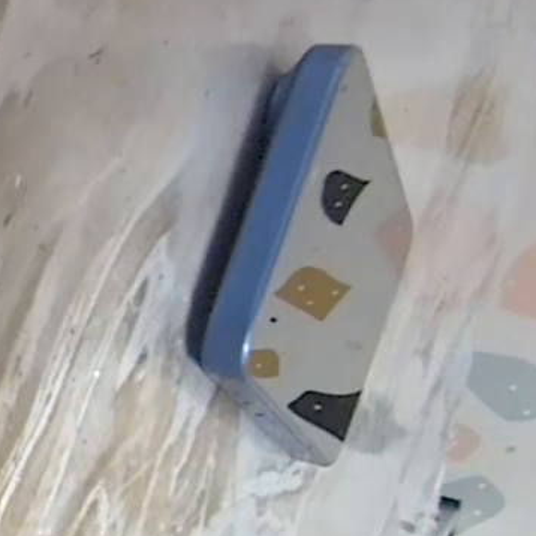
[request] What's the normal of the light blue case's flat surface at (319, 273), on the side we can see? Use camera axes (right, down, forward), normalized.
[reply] [0.95, 0.21, -0.24]
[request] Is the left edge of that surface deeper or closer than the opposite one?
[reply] Closer.
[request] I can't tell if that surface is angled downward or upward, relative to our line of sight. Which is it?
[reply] Down.
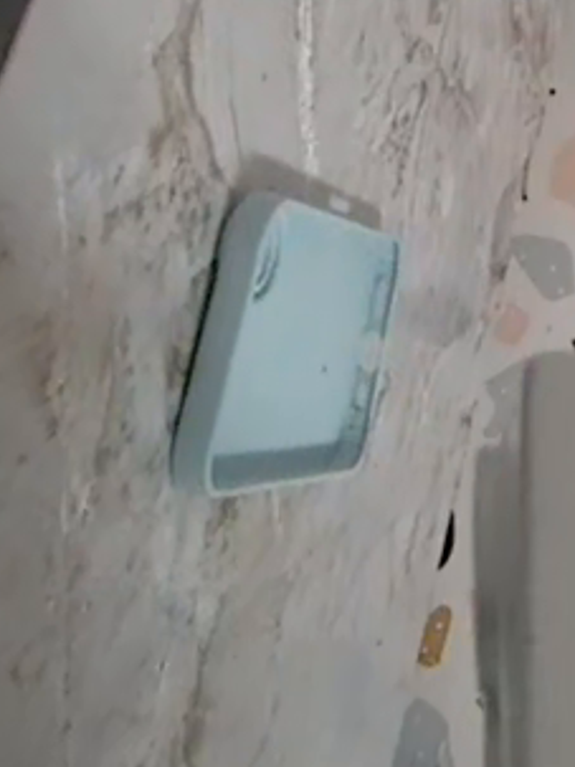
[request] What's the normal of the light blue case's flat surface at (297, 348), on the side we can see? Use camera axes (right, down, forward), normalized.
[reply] [0.92, 0.25, -0.30]
